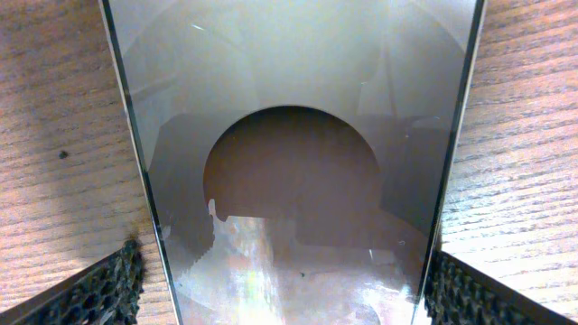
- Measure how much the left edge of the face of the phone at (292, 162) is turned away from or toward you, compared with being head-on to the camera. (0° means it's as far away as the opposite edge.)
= Away by 1°.
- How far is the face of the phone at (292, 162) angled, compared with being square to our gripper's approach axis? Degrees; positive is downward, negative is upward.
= -5
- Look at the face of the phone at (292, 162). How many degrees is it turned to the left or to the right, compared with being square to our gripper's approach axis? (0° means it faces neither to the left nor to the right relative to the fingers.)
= Left by 1°.
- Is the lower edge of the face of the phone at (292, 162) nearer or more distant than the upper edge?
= More distant.
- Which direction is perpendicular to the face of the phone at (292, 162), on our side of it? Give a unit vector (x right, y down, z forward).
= (-0.03, 0.36, -0.93)
